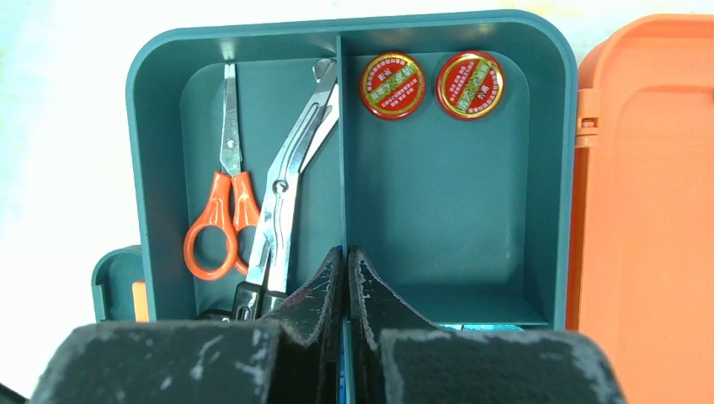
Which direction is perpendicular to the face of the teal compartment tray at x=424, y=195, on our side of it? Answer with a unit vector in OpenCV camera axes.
x=-0.06, y=0.13, z=-0.99
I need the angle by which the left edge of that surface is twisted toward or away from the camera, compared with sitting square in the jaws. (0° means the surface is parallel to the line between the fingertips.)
Away by 4 degrees
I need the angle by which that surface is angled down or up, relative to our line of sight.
Down by 7 degrees
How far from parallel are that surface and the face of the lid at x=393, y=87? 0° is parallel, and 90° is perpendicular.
4 degrees
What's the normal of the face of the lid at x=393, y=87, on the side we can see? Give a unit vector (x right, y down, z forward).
x=-0.13, y=0.13, z=-0.98
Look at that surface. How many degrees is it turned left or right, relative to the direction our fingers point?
Left by 11 degrees
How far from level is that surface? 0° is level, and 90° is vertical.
3 degrees
